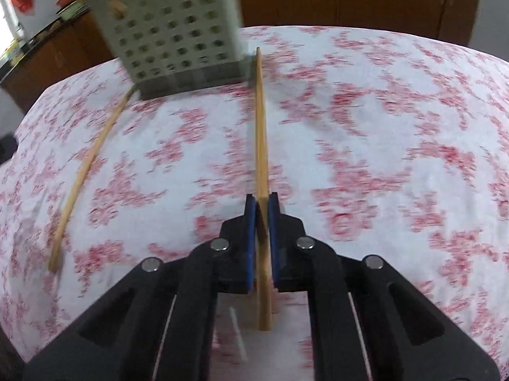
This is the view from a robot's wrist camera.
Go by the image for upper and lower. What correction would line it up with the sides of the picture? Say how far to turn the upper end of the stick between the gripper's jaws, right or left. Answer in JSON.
{"turn": "right", "degrees": 2}
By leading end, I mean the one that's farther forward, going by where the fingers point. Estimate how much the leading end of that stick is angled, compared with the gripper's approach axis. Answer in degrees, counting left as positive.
2
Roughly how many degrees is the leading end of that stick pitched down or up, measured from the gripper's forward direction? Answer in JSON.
{"direction": "up", "degrees": 37}
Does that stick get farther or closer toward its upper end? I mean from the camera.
farther
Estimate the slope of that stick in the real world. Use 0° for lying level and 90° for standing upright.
0°
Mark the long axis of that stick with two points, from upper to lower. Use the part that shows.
[258, 47] and [266, 330]
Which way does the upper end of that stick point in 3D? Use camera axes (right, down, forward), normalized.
x=0.00, y=-0.89, z=0.46
